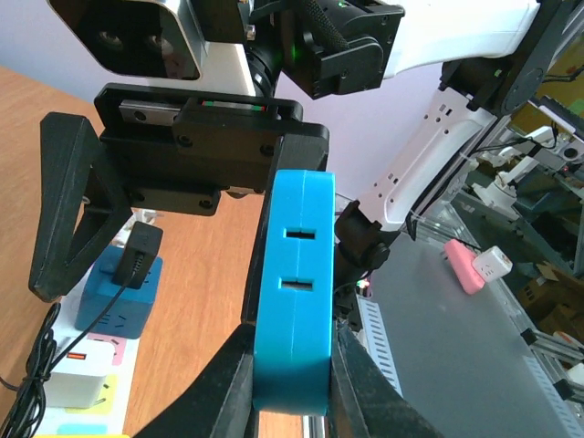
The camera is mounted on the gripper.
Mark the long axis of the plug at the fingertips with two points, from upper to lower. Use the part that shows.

column 306, row 170 and column 286, row 413

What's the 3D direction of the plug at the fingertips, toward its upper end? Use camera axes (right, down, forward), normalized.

x=0.08, y=-0.90, z=0.43

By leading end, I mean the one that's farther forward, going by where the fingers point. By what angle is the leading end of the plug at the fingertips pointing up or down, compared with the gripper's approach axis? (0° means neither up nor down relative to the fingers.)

38° up

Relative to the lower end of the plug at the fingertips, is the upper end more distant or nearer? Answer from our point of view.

more distant

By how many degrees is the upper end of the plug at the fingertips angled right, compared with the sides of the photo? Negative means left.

5

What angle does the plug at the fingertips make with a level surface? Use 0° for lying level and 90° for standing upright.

28°

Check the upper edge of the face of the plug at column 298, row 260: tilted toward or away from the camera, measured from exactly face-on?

away

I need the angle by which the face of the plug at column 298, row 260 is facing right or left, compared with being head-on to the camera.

2° right

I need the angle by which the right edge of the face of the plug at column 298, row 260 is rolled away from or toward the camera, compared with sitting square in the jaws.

0°

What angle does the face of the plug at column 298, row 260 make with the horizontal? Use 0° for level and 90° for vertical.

37°

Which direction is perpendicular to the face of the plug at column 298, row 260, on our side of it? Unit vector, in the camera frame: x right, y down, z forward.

x=0.01, y=-0.46, z=-0.89

